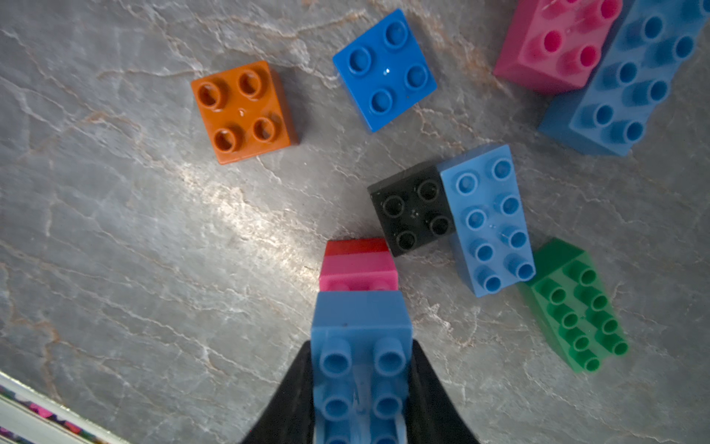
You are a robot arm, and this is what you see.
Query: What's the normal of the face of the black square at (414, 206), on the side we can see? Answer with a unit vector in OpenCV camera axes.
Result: [0.07, 0.28, -0.96]
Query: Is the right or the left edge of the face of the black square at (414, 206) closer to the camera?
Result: the left edge
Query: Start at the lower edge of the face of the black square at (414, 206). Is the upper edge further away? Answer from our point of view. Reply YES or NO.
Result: NO
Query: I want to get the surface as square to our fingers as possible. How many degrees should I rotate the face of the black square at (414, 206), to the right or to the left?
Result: turn it to the left by 5°
